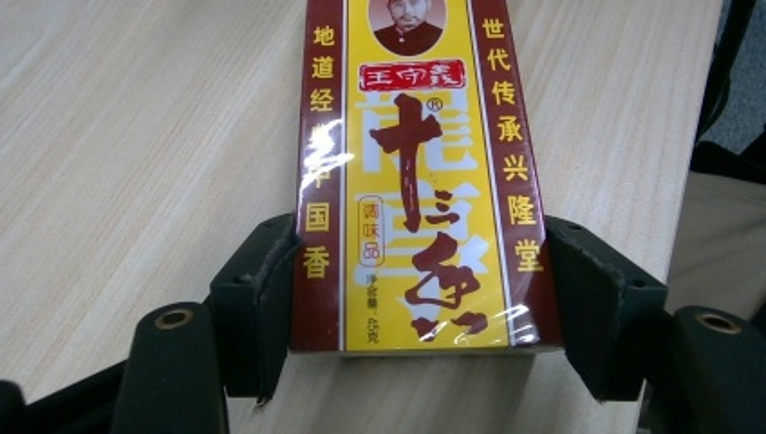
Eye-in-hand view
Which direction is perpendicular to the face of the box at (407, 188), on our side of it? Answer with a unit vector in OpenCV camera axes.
(-0.03, -0.35, -0.94)
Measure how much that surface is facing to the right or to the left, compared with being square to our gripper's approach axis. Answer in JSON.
{"direction": "left", "degrees": 2}
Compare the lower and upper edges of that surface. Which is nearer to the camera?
Lower.
